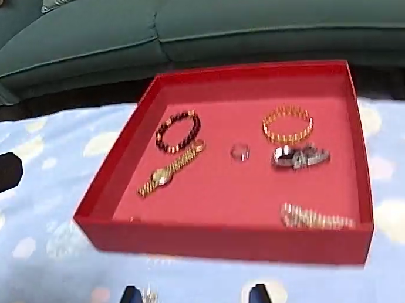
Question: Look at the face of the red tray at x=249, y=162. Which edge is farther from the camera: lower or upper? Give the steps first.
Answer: Normal (right, down, forward): x=-0.23, y=-0.75, z=-0.63
Result: the upper edge

